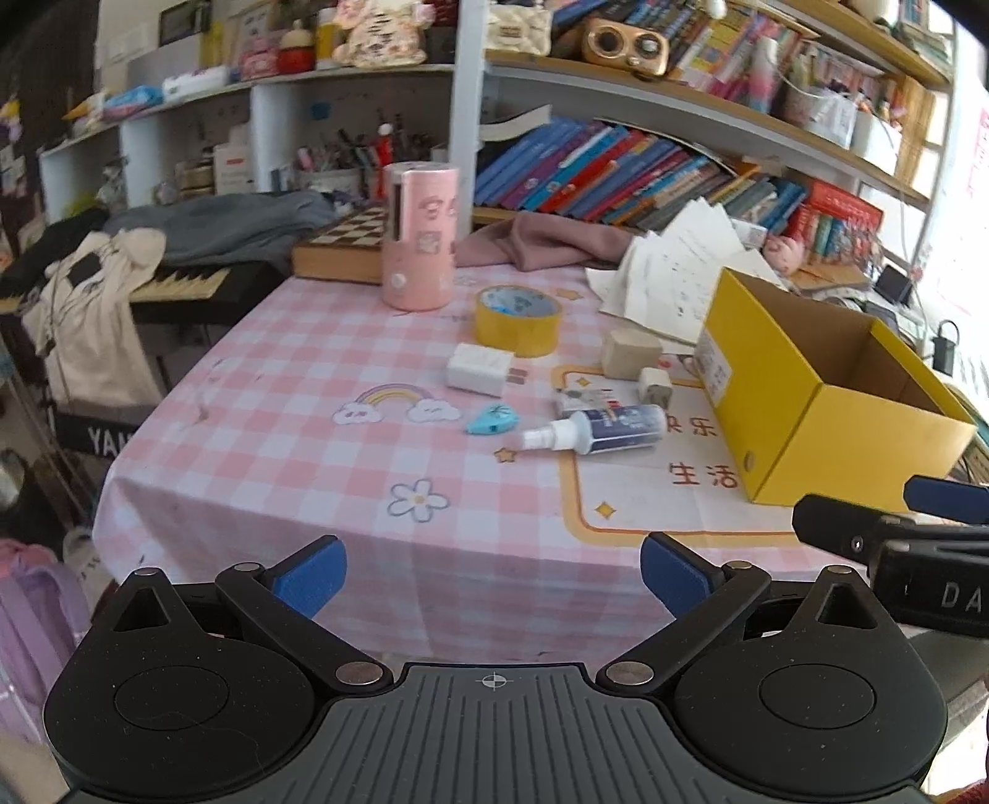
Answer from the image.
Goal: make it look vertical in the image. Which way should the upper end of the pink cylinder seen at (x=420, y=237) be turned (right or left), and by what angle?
turn it 3° left
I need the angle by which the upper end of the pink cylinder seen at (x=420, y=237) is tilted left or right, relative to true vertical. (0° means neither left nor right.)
1° right
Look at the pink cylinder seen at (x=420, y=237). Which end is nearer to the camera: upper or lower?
upper
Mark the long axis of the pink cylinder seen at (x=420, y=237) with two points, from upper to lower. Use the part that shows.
(x=424, y=162) and (x=417, y=312)
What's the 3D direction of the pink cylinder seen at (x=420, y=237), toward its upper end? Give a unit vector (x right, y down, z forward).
x=0.10, y=-0.80, z=-0.59
